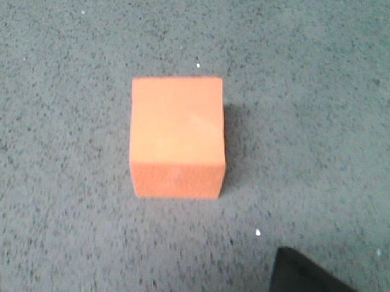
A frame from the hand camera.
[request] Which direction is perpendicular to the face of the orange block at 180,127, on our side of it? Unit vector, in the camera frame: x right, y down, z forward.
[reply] (0.06, -0.47, -0.88)
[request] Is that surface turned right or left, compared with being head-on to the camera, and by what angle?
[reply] Right by 2 degrees
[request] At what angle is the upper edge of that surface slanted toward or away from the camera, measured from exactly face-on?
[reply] Away from the camera by 31 degrees
